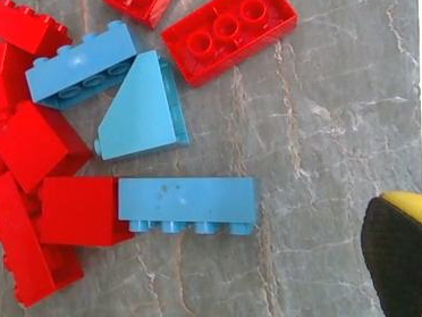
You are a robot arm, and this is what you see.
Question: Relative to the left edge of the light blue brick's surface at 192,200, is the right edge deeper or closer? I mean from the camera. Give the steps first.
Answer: Normal (right, down, forward): x=-0.18, y=-0.01, z=-0.98
Result: closer

